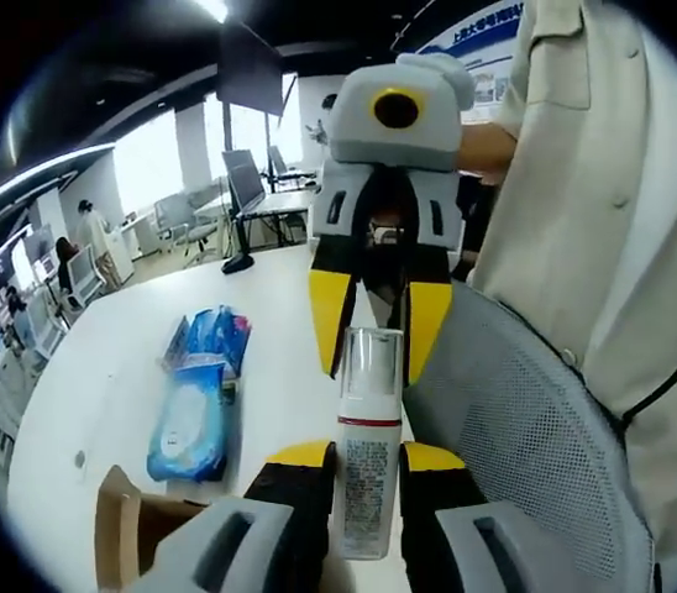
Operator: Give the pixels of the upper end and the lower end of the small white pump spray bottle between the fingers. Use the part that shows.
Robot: 377,329 and 357,559
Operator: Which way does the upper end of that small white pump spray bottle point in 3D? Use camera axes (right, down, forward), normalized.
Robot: x=0.12, y=-0.91, z=0.41
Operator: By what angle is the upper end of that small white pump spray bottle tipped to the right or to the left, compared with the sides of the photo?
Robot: 5 deg right.
